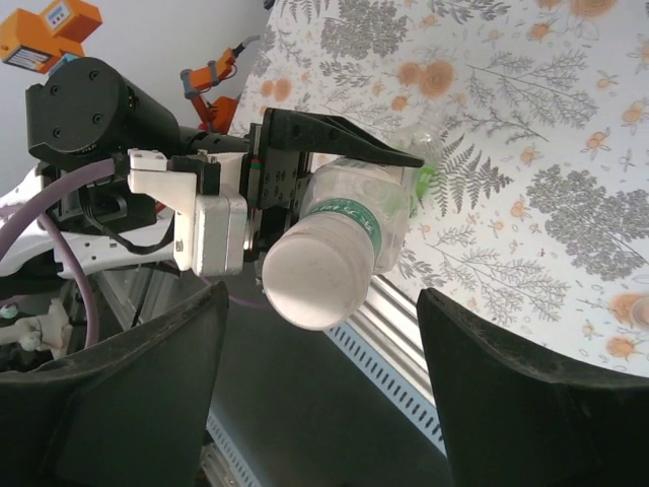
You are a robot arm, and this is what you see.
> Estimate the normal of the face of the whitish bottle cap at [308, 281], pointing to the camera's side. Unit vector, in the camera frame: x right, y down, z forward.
[-0.25, 0.22, -0.94]
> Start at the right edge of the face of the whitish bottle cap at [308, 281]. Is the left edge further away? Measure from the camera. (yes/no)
Yes
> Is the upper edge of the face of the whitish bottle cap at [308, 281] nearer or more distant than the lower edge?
Nearer
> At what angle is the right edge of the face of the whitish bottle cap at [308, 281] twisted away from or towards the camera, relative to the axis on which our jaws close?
Towards the camera by 14 degrees
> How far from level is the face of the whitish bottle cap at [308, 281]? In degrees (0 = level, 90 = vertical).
28 degrees
